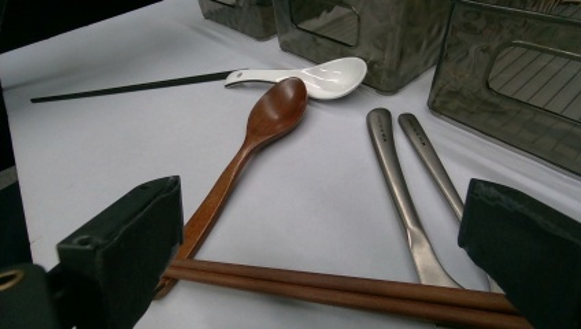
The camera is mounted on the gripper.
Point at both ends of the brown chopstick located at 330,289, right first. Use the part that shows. 529,317 and 166,266
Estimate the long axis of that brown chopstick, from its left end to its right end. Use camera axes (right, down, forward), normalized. [0.97, 0.04, -0.24]
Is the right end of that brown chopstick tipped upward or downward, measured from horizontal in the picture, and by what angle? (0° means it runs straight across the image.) Down by 8 deg.
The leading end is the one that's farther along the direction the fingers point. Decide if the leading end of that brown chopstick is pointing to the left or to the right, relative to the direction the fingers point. Left.
